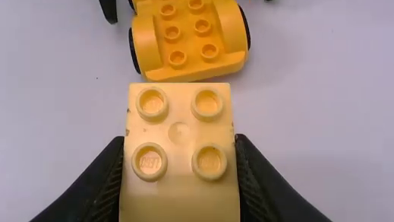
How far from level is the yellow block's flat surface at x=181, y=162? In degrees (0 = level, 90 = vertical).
9°
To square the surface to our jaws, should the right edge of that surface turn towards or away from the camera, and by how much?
turn it away from the camera by 1°
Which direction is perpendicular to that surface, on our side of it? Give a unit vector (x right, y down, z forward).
x=0.02, y=-0.25, z=-0.97
